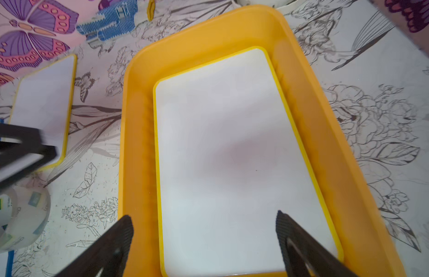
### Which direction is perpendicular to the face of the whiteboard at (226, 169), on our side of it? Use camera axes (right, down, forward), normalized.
[-0.14, -0.27, -0.95]

